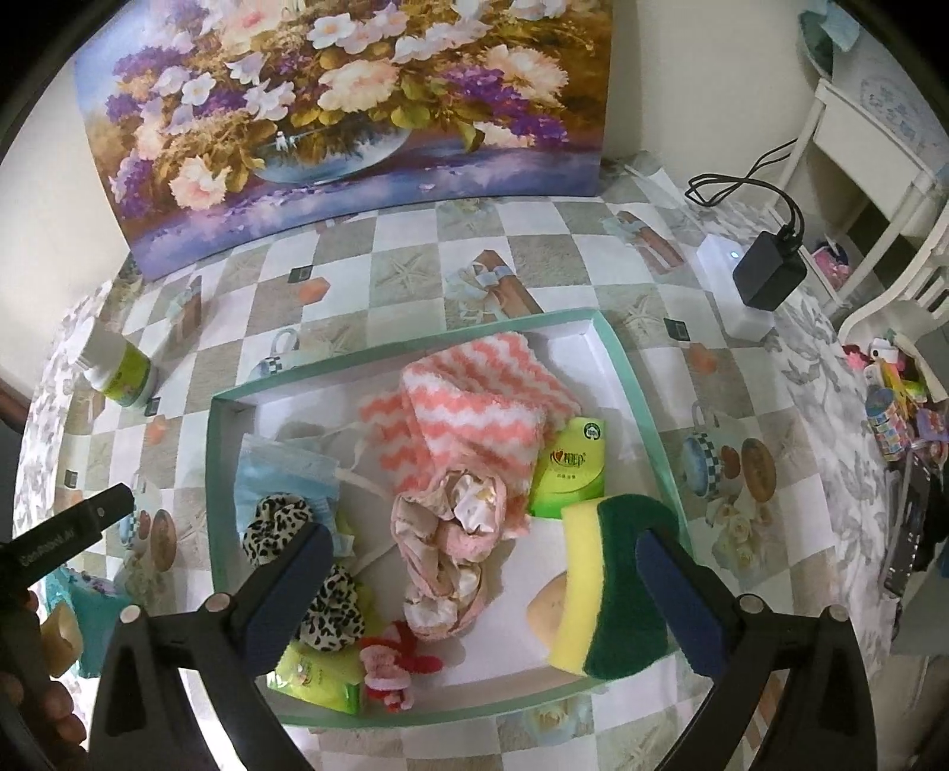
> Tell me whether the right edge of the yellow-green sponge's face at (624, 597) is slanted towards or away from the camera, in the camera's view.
away
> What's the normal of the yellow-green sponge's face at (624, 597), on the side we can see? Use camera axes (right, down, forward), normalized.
x=0.47, y=-0.33, z=-0.82
